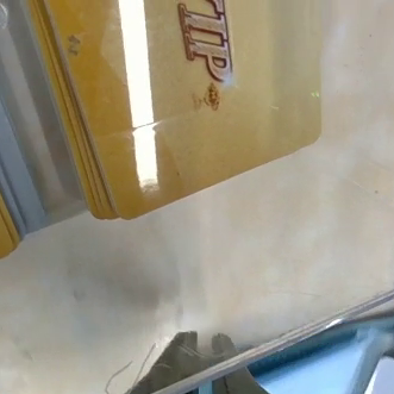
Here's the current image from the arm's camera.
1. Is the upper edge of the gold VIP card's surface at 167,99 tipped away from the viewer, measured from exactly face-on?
No.
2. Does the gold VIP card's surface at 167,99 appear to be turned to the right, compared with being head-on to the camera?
Yes.
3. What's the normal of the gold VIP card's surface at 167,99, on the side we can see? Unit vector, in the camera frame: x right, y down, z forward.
[0.47, 0.33, -0.82]
